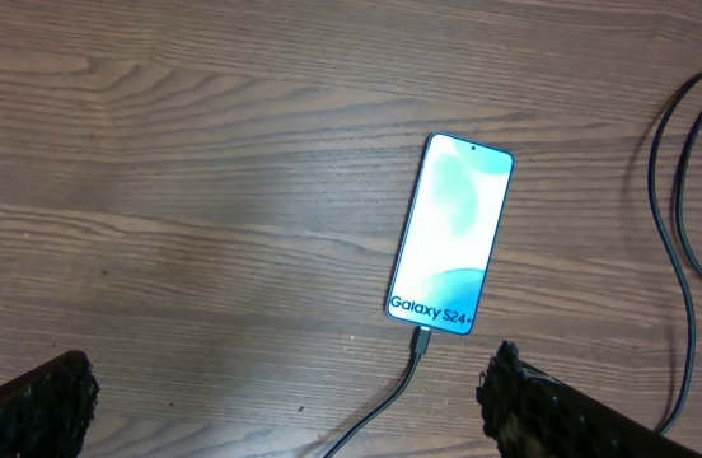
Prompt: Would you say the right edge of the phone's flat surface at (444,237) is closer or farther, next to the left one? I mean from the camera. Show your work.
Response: Normal (right, down, forward): x=0.17, y=-0.01, z=-0.99
Result: Farther.

